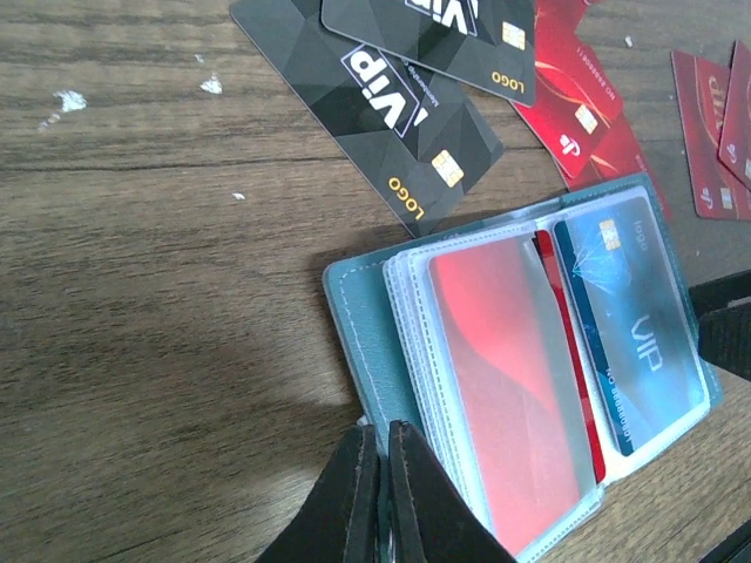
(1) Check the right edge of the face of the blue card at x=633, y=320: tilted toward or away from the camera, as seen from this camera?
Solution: Away
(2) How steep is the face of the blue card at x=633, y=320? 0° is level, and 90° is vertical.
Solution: 0°
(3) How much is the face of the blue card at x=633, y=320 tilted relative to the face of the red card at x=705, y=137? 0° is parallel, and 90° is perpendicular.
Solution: 0°
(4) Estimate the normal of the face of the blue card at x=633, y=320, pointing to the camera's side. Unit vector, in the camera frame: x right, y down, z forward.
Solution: x=0.44, y=-0.14, z=-0.89
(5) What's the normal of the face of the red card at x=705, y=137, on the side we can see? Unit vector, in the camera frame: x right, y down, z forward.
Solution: x=0.43, y=-0.13, z=-0.89
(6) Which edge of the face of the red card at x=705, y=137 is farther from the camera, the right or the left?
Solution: Right
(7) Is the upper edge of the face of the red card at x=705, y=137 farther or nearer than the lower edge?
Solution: Farther
